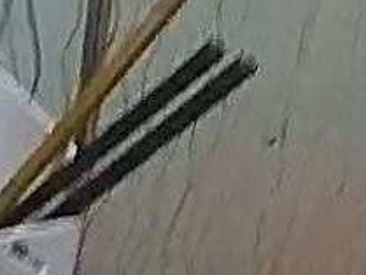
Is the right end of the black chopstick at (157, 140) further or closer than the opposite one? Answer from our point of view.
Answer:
Closer.
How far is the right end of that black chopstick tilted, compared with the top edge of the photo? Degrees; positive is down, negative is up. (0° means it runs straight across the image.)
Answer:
-39
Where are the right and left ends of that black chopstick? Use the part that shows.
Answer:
(255, 59) and (57, 220)
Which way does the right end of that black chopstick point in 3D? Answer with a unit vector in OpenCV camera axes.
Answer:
[0.72, -0.57, -0.39]
